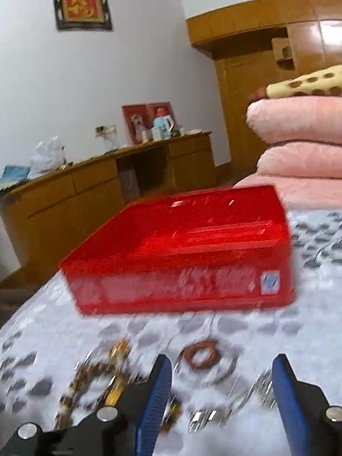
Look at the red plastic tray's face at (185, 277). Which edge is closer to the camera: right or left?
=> right
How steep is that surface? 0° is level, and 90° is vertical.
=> 89°
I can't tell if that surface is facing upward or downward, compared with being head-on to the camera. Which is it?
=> down
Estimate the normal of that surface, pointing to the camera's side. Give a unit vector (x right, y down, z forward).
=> x=-0.26, y=0.35, z=-0.90
